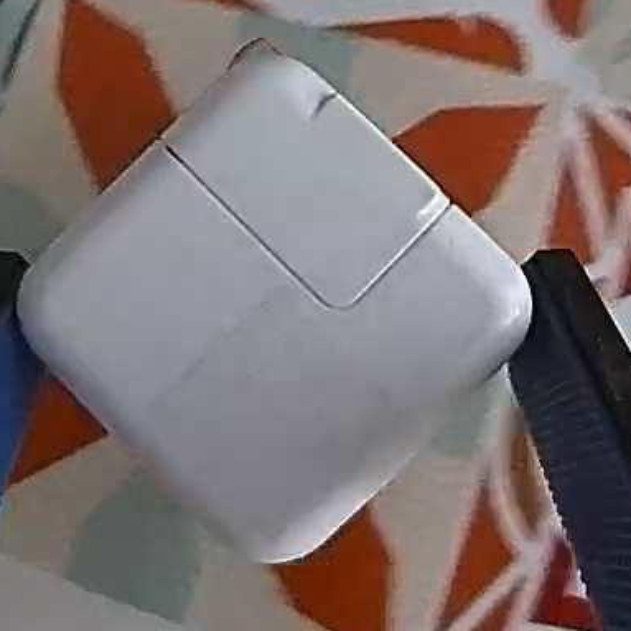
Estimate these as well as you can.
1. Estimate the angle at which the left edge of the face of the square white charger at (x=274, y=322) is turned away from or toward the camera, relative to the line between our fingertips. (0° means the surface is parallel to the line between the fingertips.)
Away from the camera by 4 deg
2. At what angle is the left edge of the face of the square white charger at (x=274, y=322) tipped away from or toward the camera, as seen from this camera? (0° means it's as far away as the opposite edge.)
Away from the camera by 3 deg
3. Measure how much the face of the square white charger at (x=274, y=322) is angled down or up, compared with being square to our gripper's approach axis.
Up by 29 deg
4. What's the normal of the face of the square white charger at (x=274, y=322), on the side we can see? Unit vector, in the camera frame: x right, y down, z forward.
x=-0.02, y=0.04, z=-1.00
